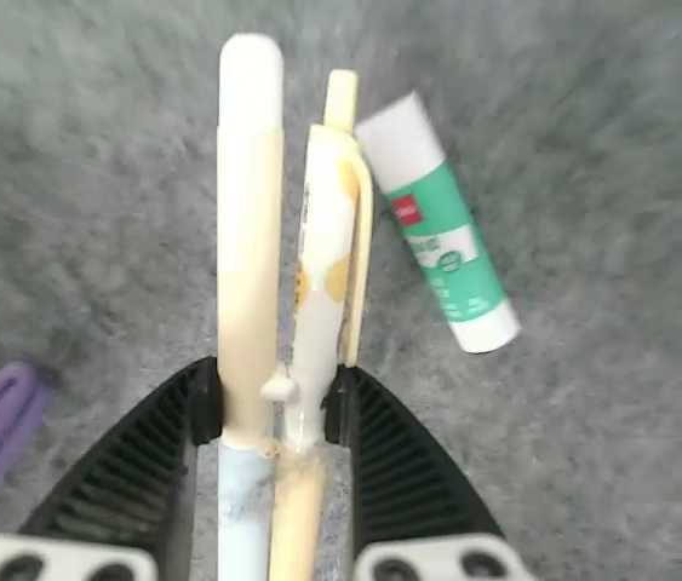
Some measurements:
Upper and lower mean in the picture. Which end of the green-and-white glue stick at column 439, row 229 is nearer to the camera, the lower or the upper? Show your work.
Ends: upper column 381, row 109; lower column 498, row 348
Axis, lower to upper (right, down, forward): [-0.47, -0.83, -0.32]
Result: The upper end
